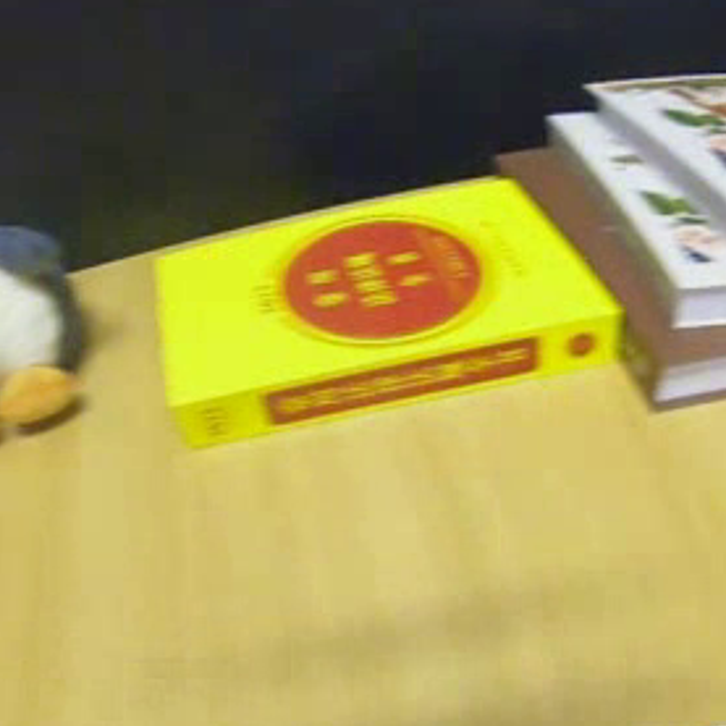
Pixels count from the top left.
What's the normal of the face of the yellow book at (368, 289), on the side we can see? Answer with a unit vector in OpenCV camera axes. x=-0.13, y=-0.74, z=-0.66
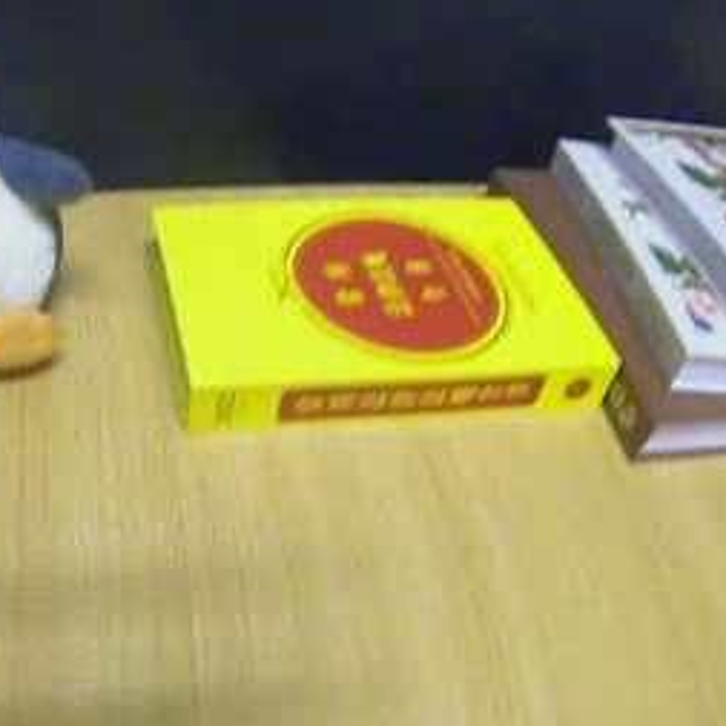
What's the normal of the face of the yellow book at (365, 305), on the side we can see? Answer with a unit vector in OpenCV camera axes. x=0.21, y=-0.70, z=-0.68
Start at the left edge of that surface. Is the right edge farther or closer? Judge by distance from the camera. farther
